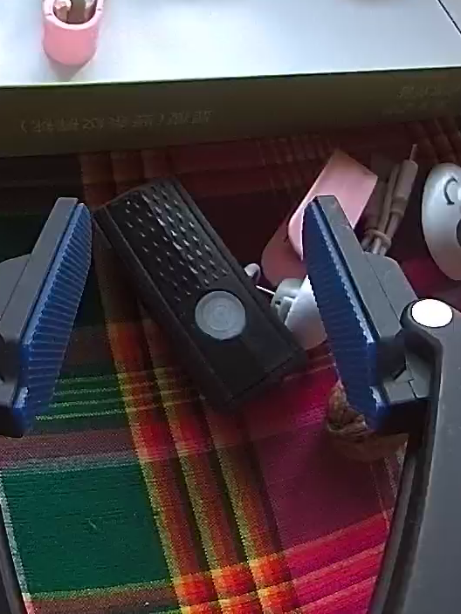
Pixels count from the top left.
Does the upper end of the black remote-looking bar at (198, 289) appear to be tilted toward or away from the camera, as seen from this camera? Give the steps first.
Ends: upper (133, 185); lower (267, 390)
Axis, lower to upper (right, down, forward): (-0.54, -0.83, 0.11)
Result: Away from the camera.
